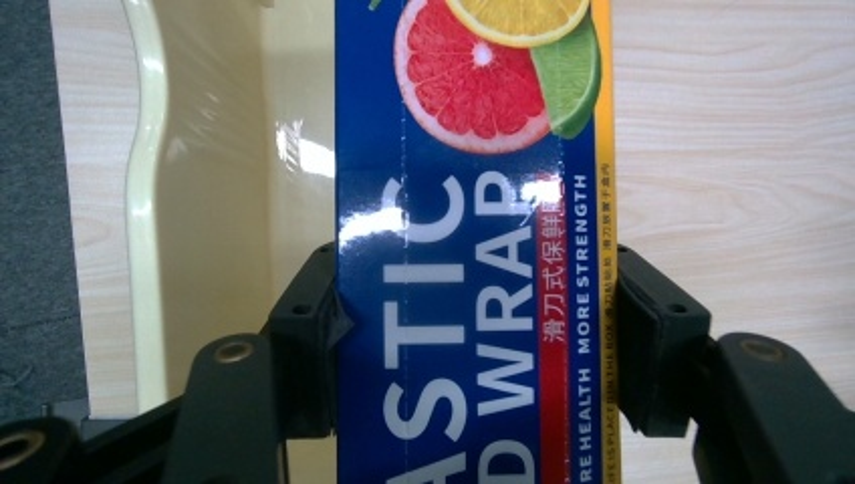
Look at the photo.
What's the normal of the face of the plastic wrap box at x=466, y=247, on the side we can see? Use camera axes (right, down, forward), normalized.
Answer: [0.04, -0.04, -1.00]
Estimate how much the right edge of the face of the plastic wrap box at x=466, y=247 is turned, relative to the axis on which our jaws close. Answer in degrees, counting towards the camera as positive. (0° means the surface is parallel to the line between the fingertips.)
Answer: -2
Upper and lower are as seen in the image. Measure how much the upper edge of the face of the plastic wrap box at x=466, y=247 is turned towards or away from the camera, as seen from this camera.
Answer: 2 degrees away from the camera.
